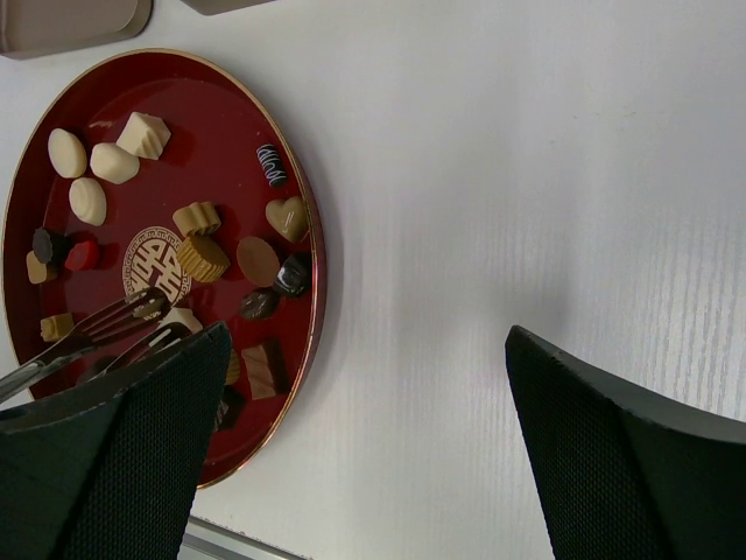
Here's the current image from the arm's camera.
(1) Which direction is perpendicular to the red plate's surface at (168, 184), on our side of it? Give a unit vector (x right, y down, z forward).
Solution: x=-0.41, y=0.03, z=-0.91
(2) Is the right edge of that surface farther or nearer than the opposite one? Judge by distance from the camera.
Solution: Nearer
